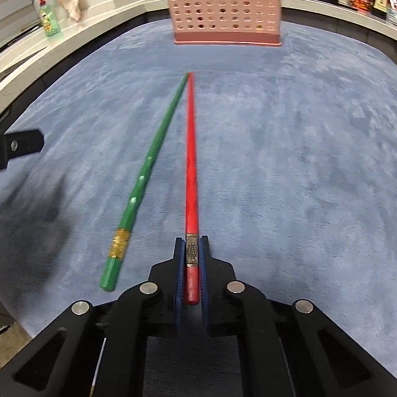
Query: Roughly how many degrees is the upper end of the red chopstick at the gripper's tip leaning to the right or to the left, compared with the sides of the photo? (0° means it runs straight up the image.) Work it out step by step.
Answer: Ends: upper (191, 72); lower (192, 304)
Result: 0 degrees
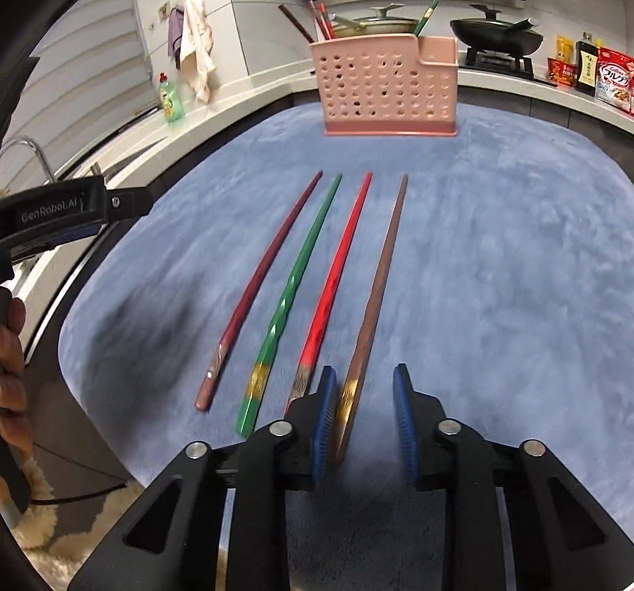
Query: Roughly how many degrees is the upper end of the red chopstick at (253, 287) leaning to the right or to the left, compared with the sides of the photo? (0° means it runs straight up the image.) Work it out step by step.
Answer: Ends: upper (322, 170); lower (199, 410)
Result: 27 degrees right
